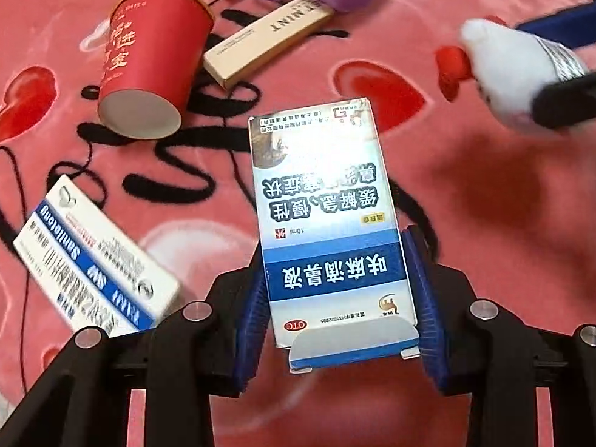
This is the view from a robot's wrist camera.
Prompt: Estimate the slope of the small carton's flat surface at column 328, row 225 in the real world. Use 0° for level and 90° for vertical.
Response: 10 degrees

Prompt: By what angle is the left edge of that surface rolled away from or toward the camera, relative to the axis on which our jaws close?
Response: Away by 1 degree

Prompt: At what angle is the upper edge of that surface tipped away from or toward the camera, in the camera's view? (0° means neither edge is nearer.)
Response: Away by 10 degrees

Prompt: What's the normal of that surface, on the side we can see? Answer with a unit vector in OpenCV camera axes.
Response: [-0.09, -0.18, -0.98]

